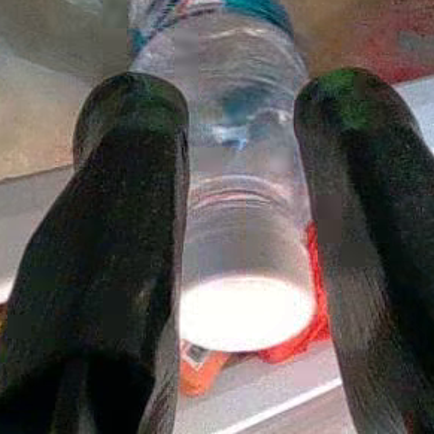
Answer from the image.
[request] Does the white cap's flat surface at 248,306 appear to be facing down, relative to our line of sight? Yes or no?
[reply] Yes
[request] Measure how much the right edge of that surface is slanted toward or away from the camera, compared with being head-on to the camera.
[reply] 0 deg
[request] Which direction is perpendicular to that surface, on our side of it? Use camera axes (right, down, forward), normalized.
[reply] x=-0.04, y=0.67, z=-0.74
